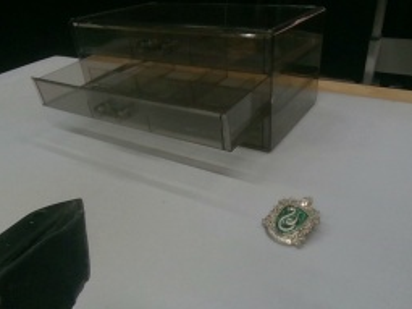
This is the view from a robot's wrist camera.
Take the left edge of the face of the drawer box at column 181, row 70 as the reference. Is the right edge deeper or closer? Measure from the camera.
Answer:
closer
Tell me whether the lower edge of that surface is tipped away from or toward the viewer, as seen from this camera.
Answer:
away
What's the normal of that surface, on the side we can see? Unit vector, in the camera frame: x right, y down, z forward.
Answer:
x=-0.54, y=0.45, z=-0.71
